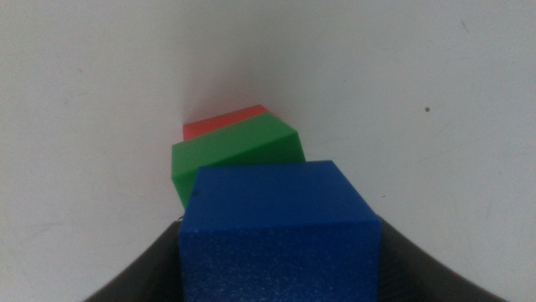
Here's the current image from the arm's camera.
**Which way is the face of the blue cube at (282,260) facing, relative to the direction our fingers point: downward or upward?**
Up.

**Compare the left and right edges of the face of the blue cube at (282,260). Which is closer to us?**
Left.

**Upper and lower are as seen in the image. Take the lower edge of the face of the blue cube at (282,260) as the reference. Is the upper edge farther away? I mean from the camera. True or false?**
False.

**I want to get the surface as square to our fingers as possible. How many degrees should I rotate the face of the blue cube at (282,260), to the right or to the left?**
Turn it left by 13 degrees.

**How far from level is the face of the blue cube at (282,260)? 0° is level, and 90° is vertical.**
8 degrees.

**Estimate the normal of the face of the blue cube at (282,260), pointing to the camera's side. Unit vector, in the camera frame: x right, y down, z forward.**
(0.21, 0.09, -0.97)

